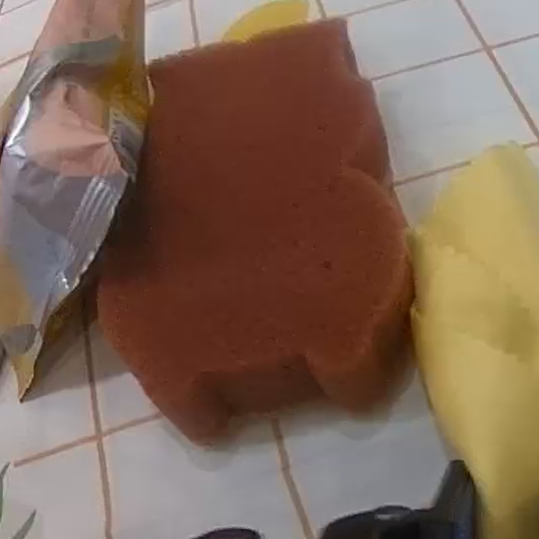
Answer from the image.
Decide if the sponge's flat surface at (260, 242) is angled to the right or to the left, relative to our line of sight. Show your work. Normal (right, down, forward): (-0.27, -0.54, -0.80)
Result: Left
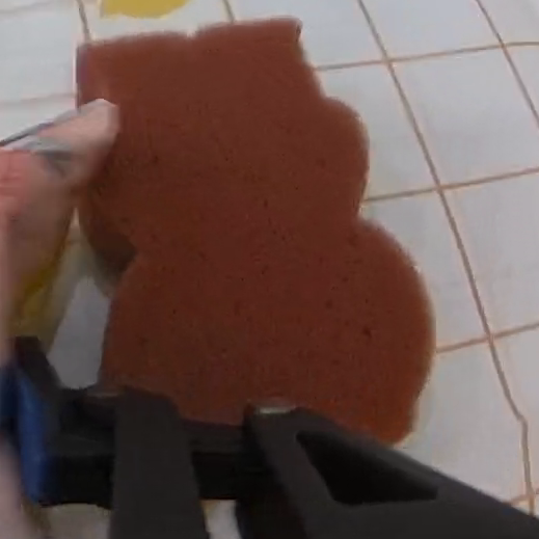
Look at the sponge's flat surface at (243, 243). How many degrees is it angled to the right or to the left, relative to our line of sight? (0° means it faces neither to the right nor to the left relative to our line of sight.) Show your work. Normal (right, down, forward): (0.20, -0.40, -0.89)
Result: Right by 11°
